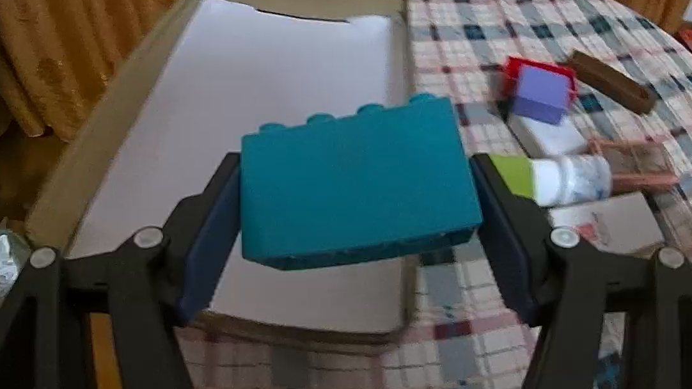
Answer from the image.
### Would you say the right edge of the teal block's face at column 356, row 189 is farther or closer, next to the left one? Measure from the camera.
Closer

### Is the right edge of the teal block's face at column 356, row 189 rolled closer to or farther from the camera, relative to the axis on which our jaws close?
Closer

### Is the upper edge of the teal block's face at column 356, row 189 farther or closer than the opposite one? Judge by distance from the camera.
Farther

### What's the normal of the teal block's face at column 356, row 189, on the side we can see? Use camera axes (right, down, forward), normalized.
x=-0.18, y=-0.29, z=-0.94

